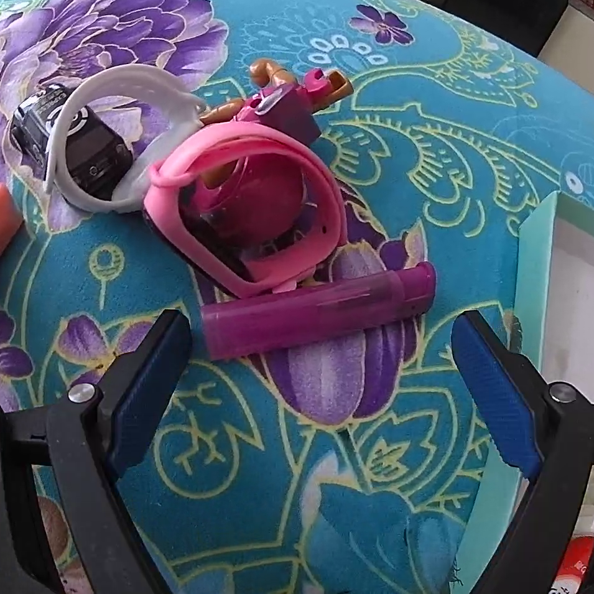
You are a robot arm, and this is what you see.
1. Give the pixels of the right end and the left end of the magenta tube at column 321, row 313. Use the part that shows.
column 437, row 283 and column 204, row 337
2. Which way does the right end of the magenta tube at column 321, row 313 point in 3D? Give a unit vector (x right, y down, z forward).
x=0.95, y=-0.20, z=0.23
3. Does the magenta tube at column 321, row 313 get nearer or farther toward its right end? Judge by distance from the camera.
Farther
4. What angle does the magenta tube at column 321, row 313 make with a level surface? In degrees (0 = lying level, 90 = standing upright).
2°
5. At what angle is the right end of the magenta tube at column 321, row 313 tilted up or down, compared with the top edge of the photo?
13° up
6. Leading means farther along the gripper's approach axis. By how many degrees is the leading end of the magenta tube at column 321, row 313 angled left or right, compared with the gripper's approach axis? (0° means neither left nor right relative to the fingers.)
70° right
